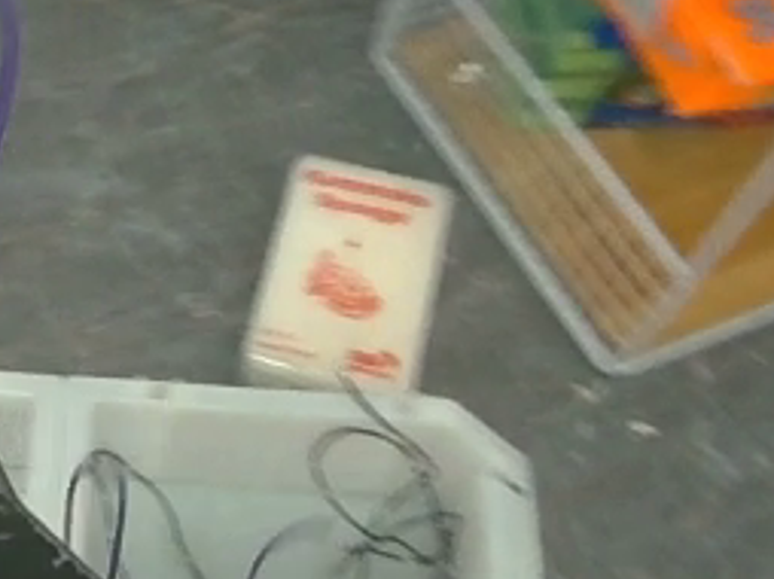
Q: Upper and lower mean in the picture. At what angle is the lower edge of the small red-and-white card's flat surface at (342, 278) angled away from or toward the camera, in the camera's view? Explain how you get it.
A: Normal (right, down, forward): x=0.19, y=-0.49, z=-0.85
Result: Toward the camera by 31°
